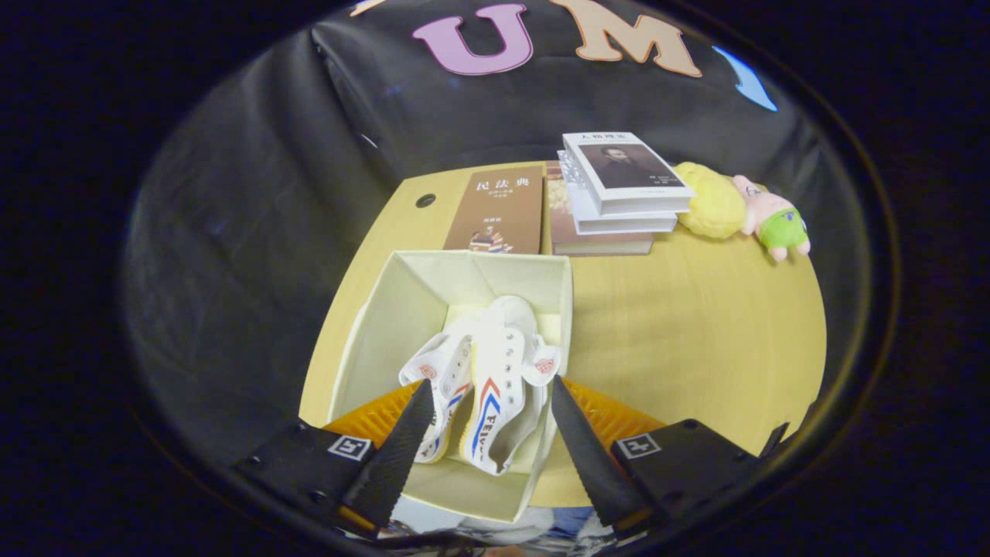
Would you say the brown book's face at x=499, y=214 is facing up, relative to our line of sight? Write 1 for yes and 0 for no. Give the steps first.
Normal (right, down, forward): x=-0.28, y=-0.48, z=-0.83
Result: 1
